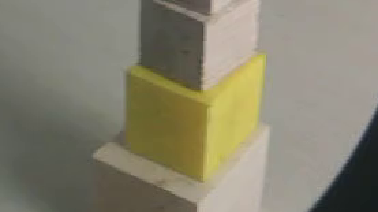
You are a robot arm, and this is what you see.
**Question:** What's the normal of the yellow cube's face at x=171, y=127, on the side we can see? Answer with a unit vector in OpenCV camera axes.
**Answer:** [-0.58, 0.50, -0.64]

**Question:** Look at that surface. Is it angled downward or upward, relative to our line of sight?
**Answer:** Down

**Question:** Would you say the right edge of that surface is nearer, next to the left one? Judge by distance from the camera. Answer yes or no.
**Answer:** Yes

